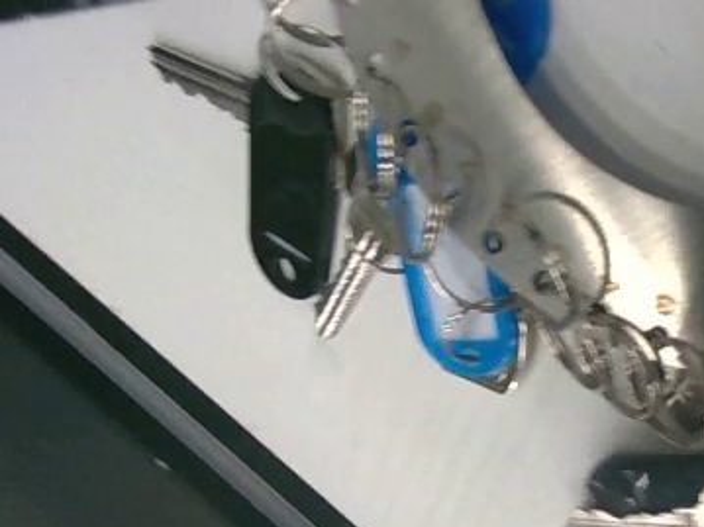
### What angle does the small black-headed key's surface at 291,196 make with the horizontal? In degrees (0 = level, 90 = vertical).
2 deg

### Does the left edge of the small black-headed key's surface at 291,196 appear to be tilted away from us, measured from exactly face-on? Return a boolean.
true

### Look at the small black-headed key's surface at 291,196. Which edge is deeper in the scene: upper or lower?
lower

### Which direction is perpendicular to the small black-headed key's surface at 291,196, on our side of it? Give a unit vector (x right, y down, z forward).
x=-0.68, y=0.25, z=-0.69

